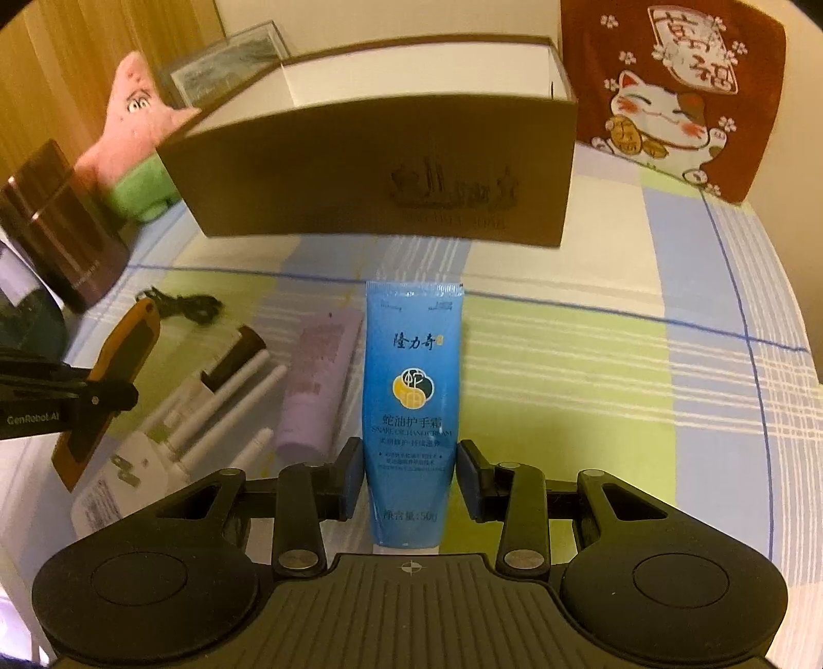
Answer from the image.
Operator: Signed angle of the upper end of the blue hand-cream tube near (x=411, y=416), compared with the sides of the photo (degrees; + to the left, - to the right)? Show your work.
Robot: Ends: upper (x=417, y=282); lower (x=404, y=548)
Result: -3
